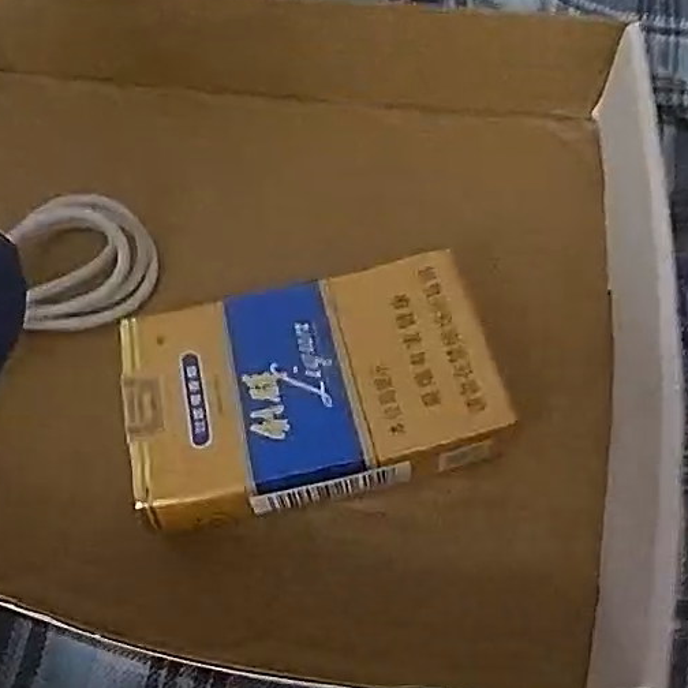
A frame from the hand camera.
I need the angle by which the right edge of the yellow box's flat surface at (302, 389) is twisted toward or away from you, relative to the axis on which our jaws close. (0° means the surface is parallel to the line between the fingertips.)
Toward me by 5 degrees.

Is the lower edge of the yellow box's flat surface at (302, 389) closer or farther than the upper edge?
Closer.

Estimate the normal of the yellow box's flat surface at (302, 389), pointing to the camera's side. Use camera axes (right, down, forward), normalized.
x=-0.10, y=-0.49, z=-0.87

